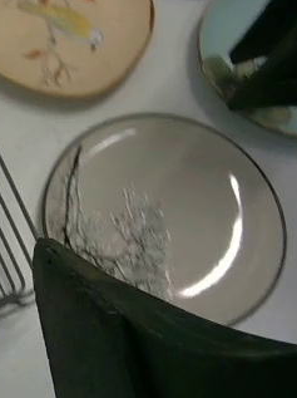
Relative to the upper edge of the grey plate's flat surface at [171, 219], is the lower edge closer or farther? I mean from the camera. Closer
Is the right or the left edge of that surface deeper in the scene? The right edge
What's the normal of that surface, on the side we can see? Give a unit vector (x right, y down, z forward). (0.29, -0.32, -0.90)
